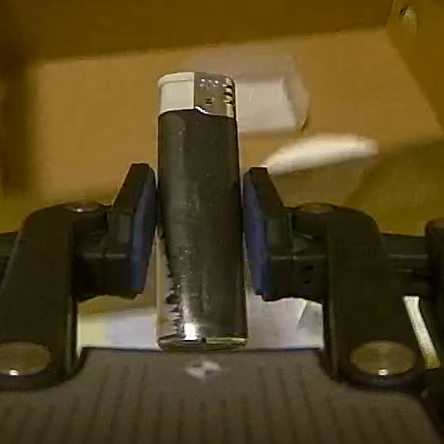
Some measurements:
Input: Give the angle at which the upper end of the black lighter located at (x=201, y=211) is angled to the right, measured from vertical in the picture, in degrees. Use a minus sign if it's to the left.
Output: -3
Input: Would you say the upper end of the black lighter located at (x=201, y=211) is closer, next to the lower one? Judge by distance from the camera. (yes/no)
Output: No
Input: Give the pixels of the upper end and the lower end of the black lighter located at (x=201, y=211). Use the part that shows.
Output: (x=193, y=71) and (x=209, y=350)
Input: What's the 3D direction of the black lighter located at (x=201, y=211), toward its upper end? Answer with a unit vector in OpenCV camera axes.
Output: (-0.07, -0.93, 0.35)
